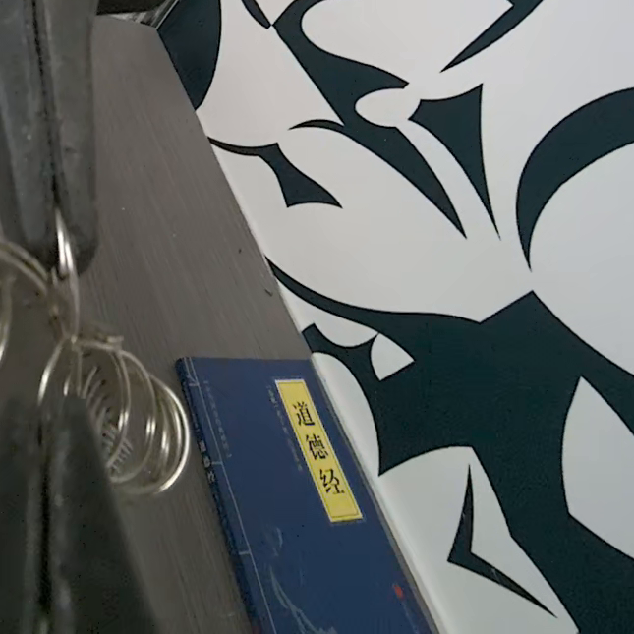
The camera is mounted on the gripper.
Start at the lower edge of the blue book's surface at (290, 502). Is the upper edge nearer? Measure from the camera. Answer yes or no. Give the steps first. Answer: Normal (right, down, forward): [0.63, -0.51, -0.58]
Result: No.
